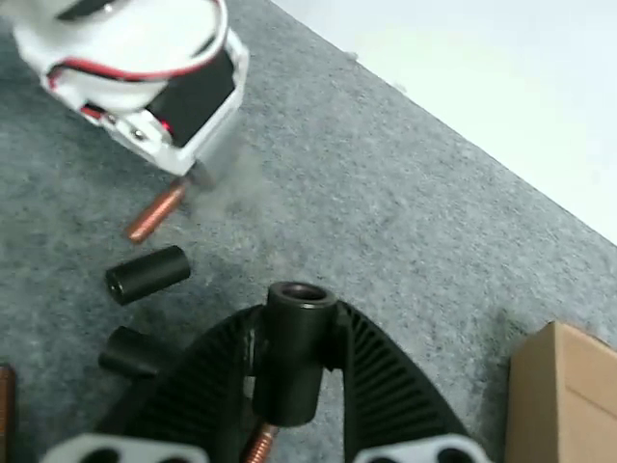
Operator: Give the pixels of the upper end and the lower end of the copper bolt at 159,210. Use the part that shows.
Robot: 186,180 and 131,241
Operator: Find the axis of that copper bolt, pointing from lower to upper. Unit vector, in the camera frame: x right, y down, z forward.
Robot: (0.48, -0.74, 0.47)
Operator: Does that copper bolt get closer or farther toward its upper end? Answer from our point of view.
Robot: Farther
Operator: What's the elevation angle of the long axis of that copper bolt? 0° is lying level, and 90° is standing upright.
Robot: 18 deg
